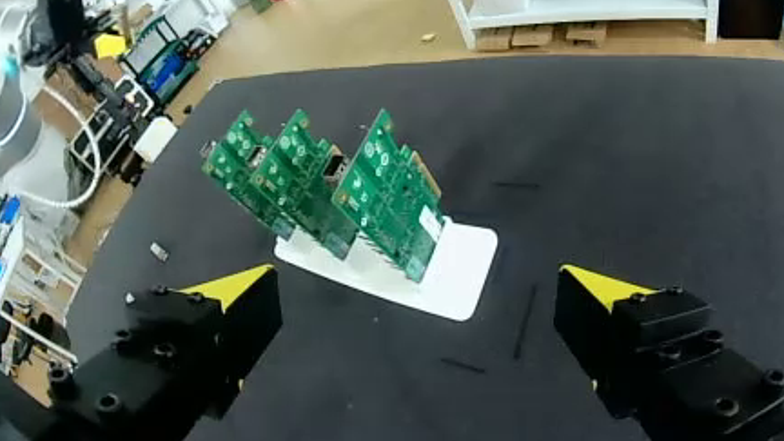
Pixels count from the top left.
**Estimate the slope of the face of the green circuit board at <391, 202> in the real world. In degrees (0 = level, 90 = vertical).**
89 degrees

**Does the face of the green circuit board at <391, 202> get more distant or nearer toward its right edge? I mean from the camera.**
more distant

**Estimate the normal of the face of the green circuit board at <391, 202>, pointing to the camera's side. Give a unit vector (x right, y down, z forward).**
x=0.81, y=0.17, z=-0.56

